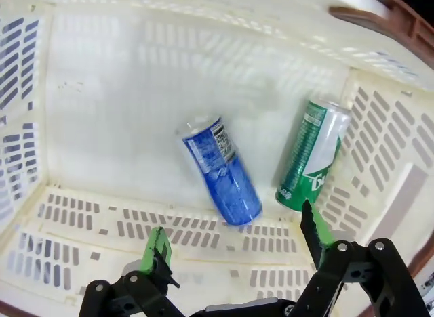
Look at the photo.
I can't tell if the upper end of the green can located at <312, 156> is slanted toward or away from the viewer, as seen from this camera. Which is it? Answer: Toward the viewer
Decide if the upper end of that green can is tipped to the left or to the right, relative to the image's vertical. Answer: To the right
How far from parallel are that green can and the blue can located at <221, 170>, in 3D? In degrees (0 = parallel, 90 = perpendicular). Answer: 37°
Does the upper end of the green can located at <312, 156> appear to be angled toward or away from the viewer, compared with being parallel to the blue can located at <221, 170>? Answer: Away from the viewer
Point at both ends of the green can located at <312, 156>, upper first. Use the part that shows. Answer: <331, 102> and <289, 208>
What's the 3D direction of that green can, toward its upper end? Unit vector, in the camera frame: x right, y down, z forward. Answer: (0.22, -0.88, -0.41)
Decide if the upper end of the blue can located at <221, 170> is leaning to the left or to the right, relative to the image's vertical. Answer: To the left
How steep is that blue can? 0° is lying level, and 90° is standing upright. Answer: 5°
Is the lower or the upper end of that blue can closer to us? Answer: The upper end
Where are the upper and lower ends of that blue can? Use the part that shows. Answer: <195, 116> and <247, 223>
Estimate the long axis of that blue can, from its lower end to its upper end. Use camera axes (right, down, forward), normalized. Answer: (-0.41, -0.84, -0.37)
